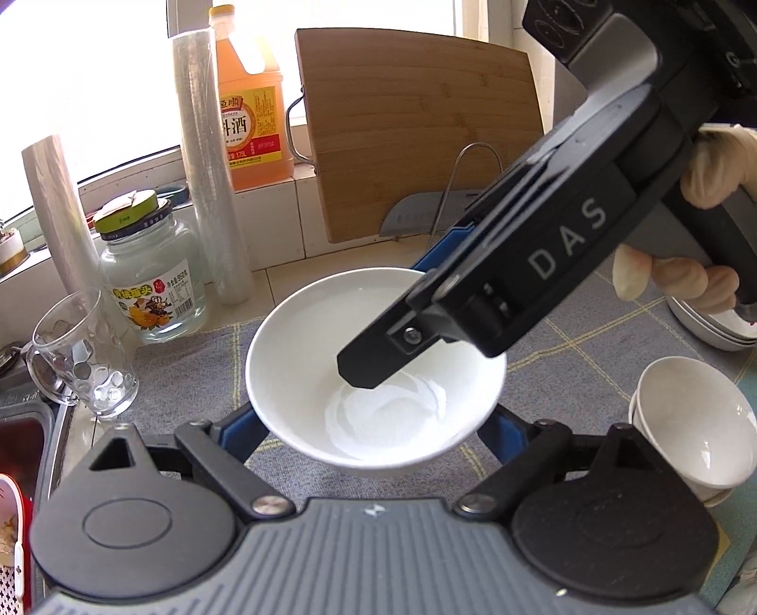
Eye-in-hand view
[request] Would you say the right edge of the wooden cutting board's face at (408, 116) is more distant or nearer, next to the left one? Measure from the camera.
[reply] more distant
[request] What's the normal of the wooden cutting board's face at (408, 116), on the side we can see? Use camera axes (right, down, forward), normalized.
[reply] x=0.43, y=0.22, z=-0.88
